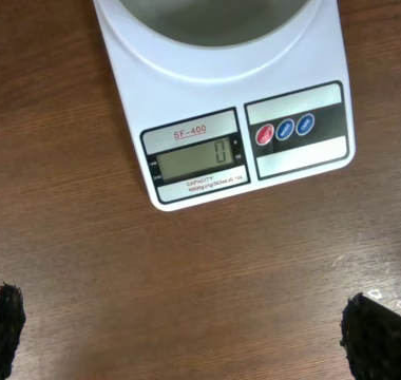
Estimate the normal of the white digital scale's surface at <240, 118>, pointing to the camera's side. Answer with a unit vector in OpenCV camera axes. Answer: x=0.07, y=0.29, z=-0.95
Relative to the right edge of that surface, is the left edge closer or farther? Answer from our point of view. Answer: Closer.
